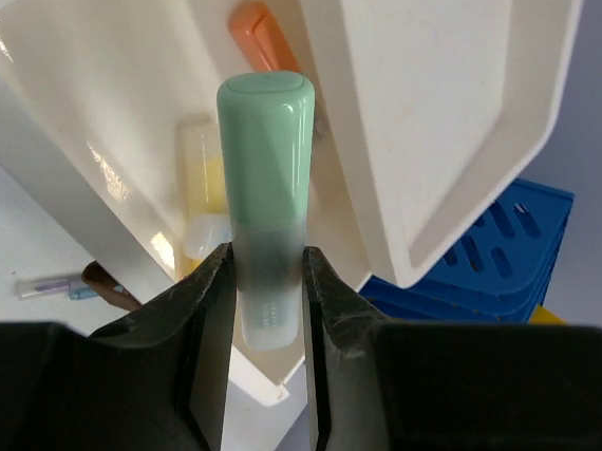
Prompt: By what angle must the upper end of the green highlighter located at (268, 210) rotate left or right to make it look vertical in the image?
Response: turn it 1 degree right

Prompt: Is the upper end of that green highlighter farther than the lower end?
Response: no

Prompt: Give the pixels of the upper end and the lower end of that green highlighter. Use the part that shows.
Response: (265, 72) and (272, 349)

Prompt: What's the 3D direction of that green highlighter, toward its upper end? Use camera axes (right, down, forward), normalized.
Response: x=0.03, y=-0.75, z=-0.66

